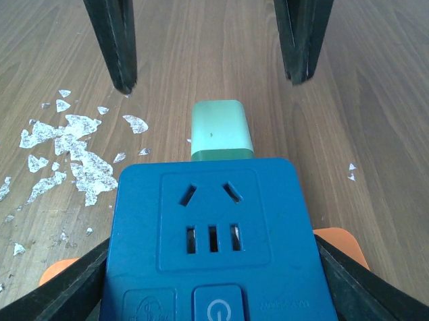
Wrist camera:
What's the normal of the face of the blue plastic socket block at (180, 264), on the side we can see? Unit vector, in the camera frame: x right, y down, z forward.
(0.03, -0.55, -0.83)
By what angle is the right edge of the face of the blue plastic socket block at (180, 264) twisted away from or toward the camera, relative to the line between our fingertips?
2 degrees away from the camera
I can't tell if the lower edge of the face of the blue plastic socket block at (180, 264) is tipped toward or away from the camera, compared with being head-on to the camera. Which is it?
toward the camera
